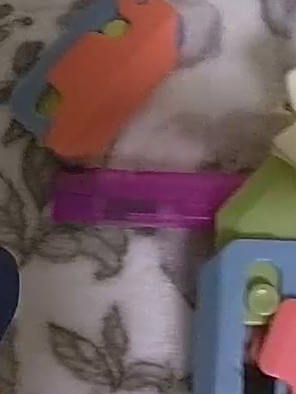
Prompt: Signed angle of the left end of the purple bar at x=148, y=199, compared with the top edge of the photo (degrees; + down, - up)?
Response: 1

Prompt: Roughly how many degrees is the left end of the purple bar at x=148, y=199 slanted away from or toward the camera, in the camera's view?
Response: away from the camera by 3 degrees

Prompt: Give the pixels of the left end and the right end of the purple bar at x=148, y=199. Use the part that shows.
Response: x=51, y=199 and x=246, y=197

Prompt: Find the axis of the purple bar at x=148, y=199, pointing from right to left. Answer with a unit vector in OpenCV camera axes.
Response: x=-1.00, y=0.02, z=0.05

